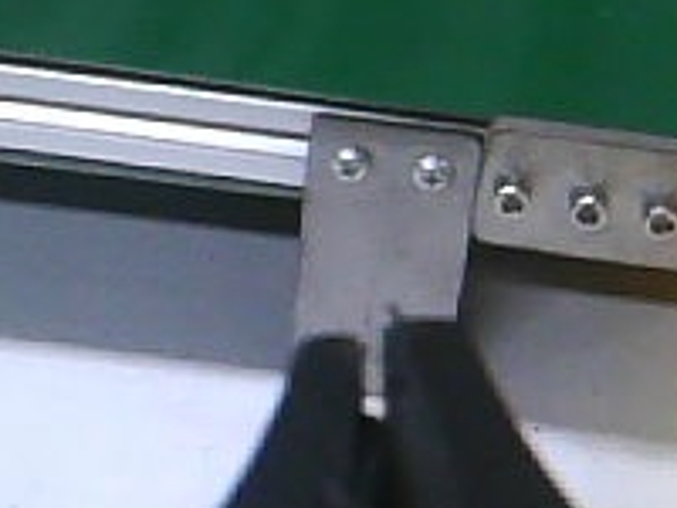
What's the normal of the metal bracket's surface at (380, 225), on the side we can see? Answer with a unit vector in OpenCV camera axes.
[-0.10, 0.61, -0.78]

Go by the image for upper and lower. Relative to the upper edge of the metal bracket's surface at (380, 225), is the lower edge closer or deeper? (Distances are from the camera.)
Deeper

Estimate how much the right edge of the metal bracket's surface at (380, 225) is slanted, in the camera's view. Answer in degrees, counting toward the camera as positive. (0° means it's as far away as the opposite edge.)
6

